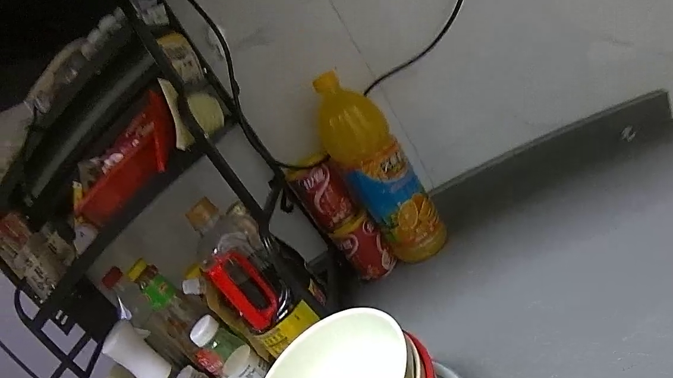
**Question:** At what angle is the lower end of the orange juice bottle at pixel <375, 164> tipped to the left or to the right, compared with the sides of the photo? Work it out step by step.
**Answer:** Ends: lower <431, 255>; upper <320, 75>
Result: 32° right

